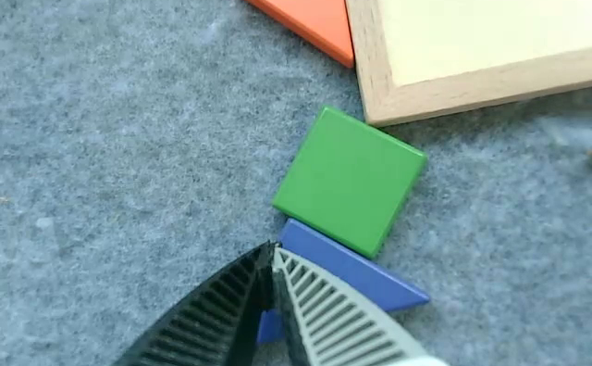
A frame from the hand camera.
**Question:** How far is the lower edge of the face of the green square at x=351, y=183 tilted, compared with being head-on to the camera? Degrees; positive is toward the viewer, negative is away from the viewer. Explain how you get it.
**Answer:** Normal (right, down, forward): [-0.12, -0.11, -0.99]
Result: 6

